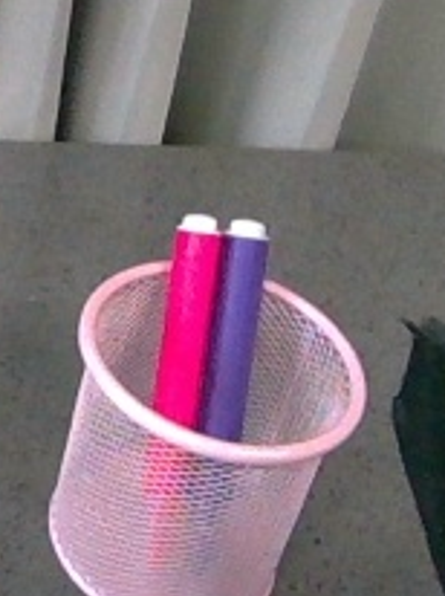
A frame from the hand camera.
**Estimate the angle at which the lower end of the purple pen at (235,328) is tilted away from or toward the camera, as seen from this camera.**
Away by 7°

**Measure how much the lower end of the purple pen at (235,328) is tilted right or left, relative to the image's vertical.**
Left by 8°

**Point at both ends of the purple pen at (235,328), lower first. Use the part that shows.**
(219,438) and (249,220)

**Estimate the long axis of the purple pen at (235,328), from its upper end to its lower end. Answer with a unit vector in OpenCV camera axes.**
(-0.15, 0.98, 0.10)

